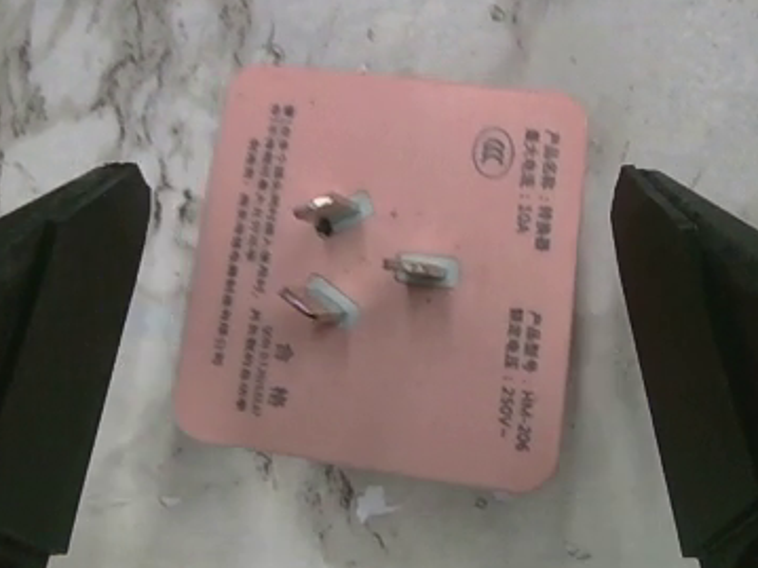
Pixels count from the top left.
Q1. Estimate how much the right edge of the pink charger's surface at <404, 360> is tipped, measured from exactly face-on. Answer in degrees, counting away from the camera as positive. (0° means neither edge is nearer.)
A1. -8

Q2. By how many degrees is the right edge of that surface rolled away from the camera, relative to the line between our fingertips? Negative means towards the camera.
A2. -7

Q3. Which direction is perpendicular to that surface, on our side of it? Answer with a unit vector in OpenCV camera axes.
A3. (-0.16, 0.00, -0.99)

